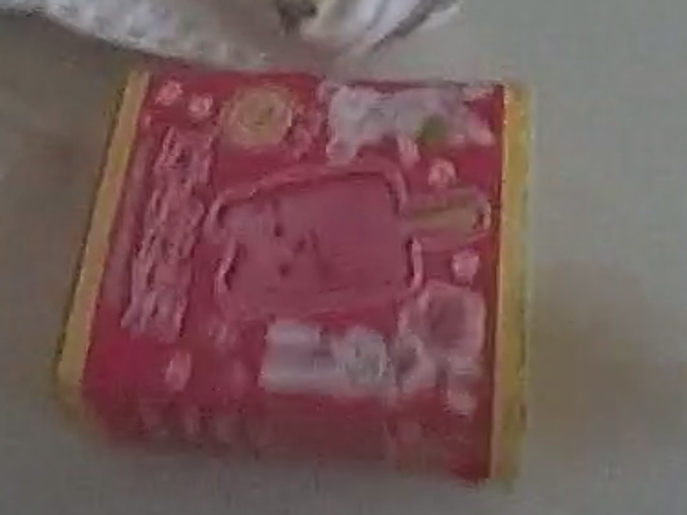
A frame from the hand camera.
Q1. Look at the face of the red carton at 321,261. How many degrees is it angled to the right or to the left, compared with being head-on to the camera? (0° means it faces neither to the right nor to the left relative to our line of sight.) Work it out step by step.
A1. Normal (right, down, forward): x=-0.11, y=-0.40, z=-0.91
Result: Left by 8 degrees

